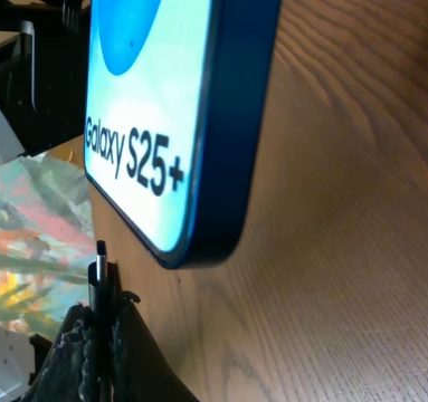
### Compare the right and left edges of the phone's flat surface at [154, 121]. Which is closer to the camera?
right

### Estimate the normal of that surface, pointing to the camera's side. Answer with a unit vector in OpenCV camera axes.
x=-0.86, y=0.00, z=-0.51

